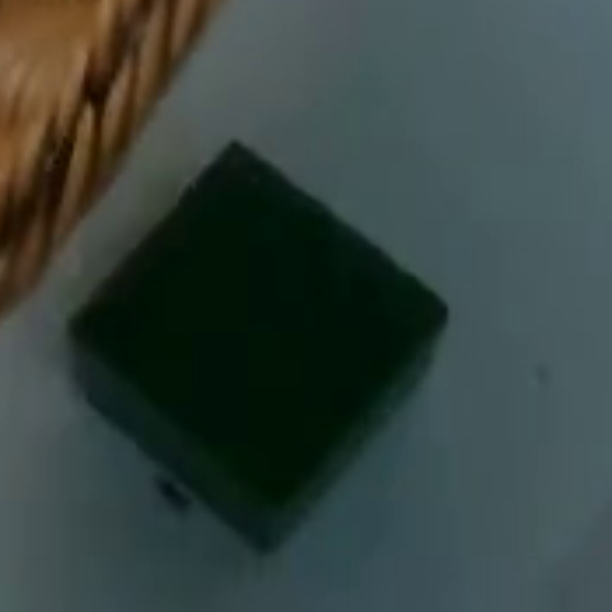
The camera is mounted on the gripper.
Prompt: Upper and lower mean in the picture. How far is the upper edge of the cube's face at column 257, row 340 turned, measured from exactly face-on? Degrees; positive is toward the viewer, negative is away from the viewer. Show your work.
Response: Normal (right, down, forward): [0.08, -0.27, -0.96]
Result: -15

